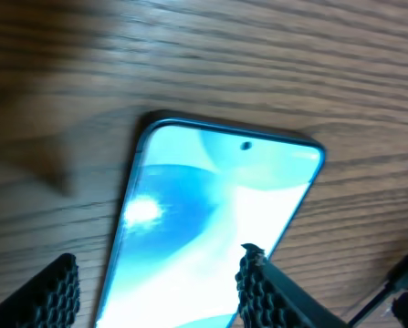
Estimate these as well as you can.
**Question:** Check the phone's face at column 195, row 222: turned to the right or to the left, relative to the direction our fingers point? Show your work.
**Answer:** Normal (right, down, forward): x=0.34, y=0.48, z=-0.81
Fingers: x=-0.16, y=-0.44, z=0.89
Result: Right.

